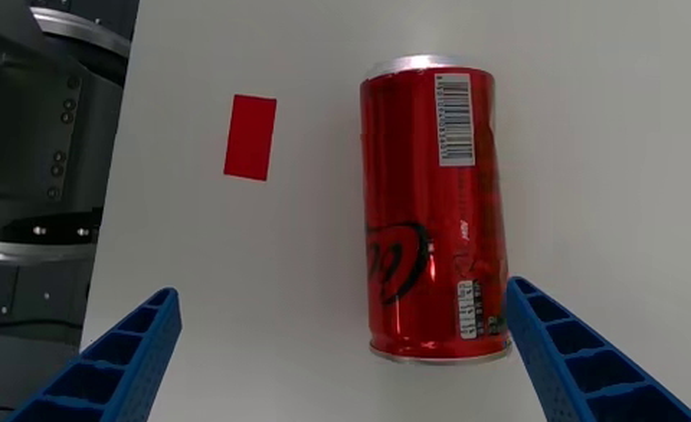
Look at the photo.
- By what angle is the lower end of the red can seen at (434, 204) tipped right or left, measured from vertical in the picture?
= 1° right
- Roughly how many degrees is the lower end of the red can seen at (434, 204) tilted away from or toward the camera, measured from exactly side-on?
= 0°
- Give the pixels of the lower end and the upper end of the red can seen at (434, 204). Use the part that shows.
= (437, 362) and (431, 54)
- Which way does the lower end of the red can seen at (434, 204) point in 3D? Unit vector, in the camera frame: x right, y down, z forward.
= (0.00, 1.00, 0.01)
